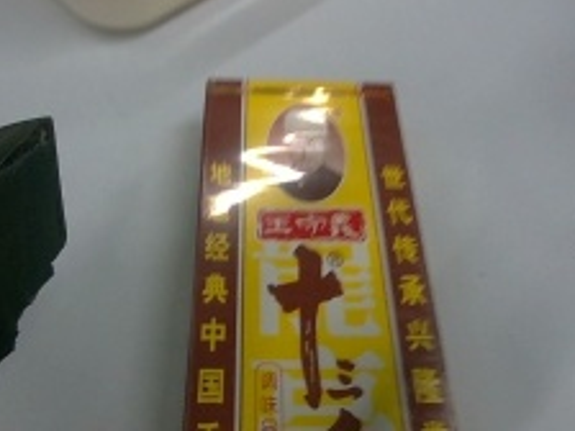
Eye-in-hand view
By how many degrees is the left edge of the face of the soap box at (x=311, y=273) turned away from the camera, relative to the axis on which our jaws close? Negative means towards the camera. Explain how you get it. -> Normal (right, down, forward): [0.08, -0.47, -0.88]
Line between the fingertips: [1.00, 0.00, 0.03]
Result: -3
